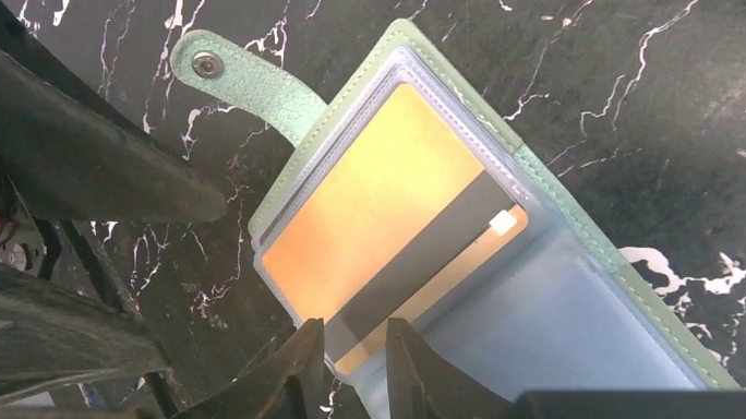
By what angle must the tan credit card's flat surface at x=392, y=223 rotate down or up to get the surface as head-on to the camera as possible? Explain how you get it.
Normal (right, down, forward): x=-0.52, y=0.06, z=-0.85
Result: turn it up by 6°
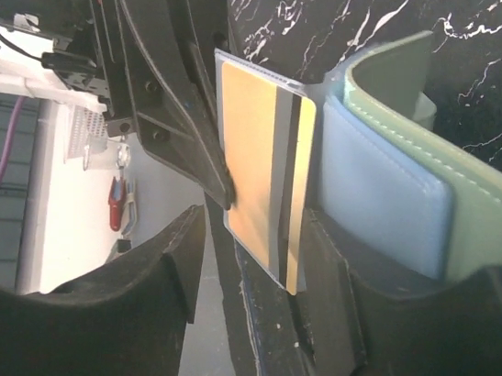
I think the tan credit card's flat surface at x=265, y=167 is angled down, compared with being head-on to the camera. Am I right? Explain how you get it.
Normal (right, down, forward): x=-0.82, y=0.32, z=-0.48
Result: yep
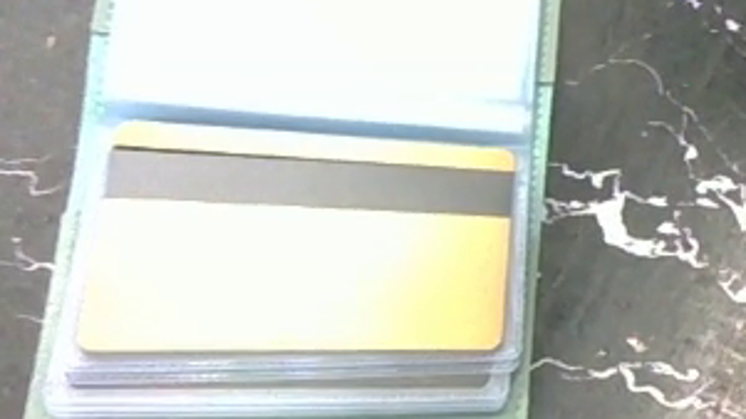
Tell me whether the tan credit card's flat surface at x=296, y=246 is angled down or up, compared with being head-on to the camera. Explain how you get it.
Normal (right, down, forward): x=-0.03, y=-0.23, z=-0.97
Result: up
